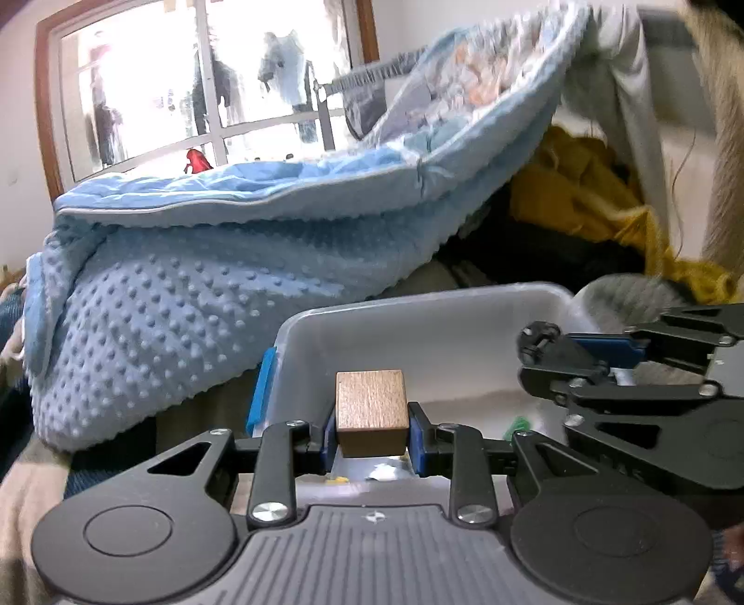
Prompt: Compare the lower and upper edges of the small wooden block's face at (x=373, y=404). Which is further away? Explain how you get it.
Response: Normal (right, down, forward): (-0.05, -0.77, -0.63)
Result: The upper edge

